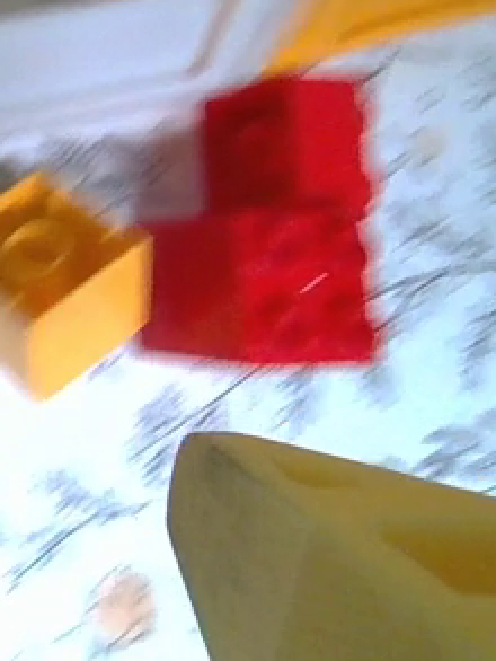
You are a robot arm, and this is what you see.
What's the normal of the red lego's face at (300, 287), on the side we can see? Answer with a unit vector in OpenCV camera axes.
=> (0.63, 0.01, -0.77)
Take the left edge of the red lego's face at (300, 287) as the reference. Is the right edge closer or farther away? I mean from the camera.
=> farther away
